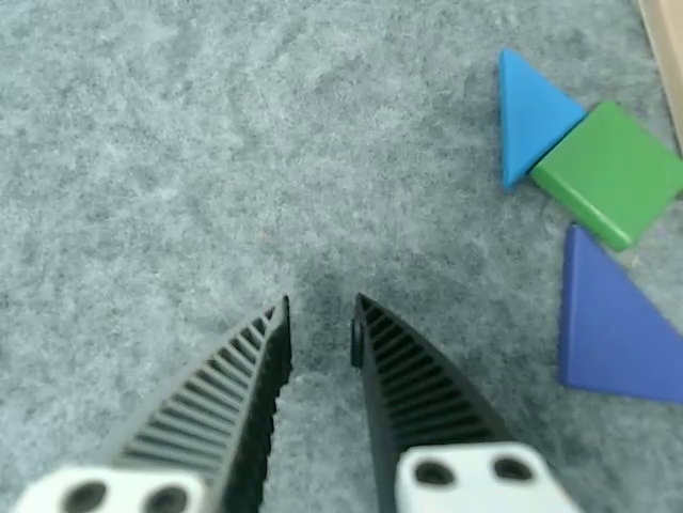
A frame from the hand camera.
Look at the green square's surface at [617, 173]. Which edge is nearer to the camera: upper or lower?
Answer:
Lower.
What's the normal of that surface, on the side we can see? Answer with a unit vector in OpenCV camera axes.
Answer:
x=0.00, y=-0.26, z=-0.96
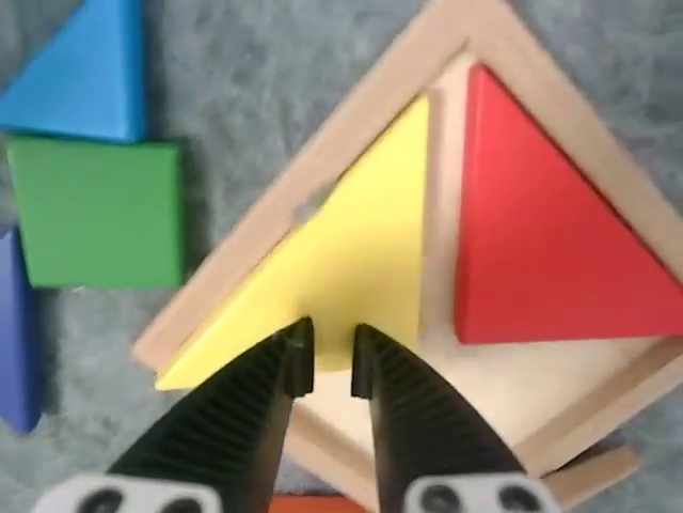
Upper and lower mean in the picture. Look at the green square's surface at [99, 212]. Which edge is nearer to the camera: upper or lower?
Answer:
Upper.
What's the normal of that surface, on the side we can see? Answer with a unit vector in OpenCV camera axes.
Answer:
x=0.08, y=0.42, z=-0.91
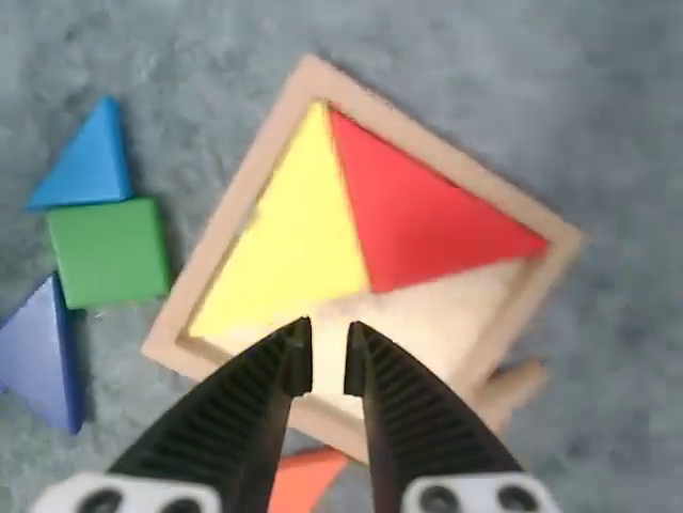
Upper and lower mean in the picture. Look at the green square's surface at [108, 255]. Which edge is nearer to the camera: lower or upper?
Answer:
Upper.
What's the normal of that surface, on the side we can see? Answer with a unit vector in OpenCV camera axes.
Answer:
x=0.13, y=0.22, z=-0.97
